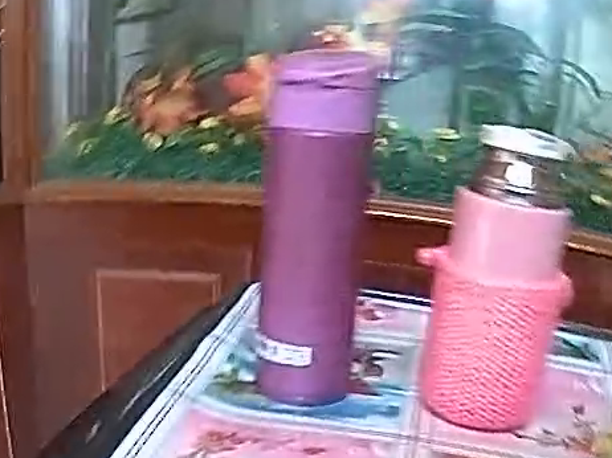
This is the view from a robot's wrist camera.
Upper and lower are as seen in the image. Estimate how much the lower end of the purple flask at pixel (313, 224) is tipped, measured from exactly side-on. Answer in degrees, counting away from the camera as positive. 12
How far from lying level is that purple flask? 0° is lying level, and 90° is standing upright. 89 deg
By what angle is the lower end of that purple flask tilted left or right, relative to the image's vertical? 4 deg left
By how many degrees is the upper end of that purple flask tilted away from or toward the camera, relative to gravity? 1 deg toward the camera
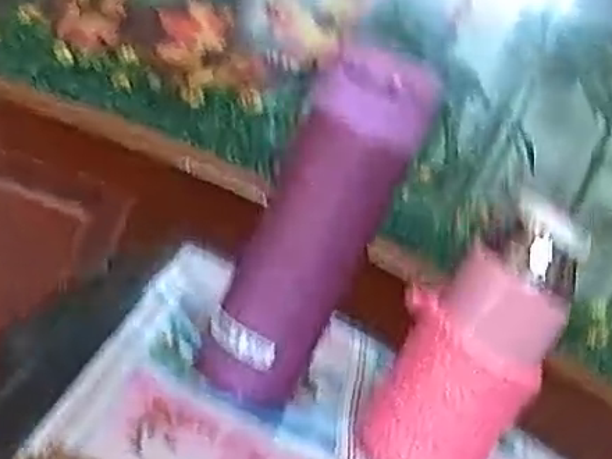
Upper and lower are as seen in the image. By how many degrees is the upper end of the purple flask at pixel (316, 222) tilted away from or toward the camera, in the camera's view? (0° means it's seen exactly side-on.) 9 deg toward the camera
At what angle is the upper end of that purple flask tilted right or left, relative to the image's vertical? 25 deg right
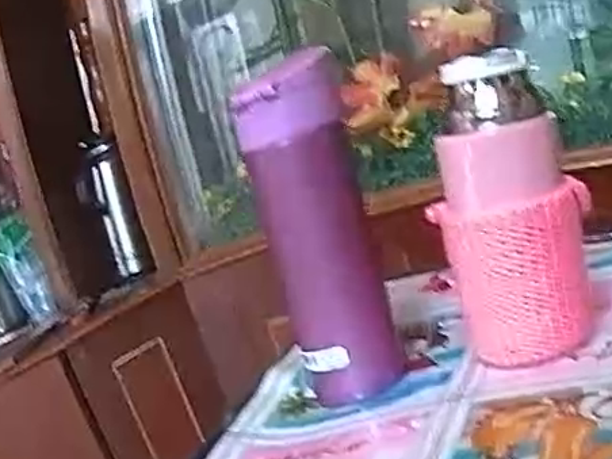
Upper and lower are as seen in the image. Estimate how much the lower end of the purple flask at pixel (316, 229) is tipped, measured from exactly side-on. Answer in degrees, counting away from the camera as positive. 9
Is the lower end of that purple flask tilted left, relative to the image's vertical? no
